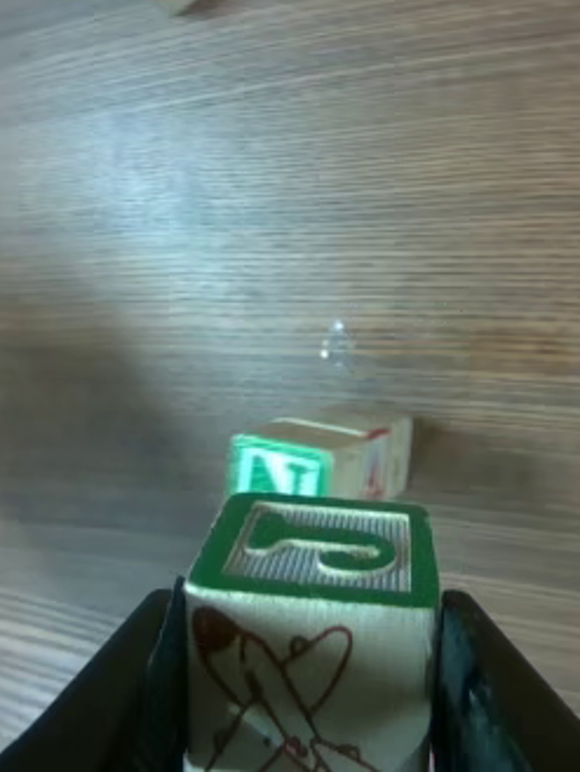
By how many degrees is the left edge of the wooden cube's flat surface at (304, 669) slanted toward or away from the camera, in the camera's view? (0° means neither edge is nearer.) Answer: 6 deg away from the camera
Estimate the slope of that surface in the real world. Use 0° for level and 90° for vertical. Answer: 20 deg
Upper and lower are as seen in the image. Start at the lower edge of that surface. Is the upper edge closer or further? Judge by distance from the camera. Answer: Closer
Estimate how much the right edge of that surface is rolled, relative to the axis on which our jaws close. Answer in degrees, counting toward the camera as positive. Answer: 4
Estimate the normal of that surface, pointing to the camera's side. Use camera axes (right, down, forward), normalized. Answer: [-0.10, 0.24, -0.97]
